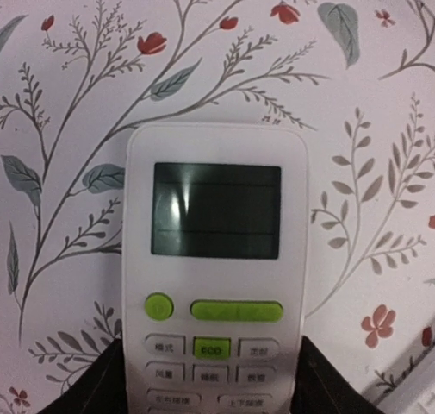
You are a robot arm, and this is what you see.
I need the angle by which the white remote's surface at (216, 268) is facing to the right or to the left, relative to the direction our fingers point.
left by 1°

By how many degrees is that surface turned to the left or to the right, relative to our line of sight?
0°

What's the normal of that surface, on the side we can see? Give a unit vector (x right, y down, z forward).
[0.01, -0.05, -1.00]

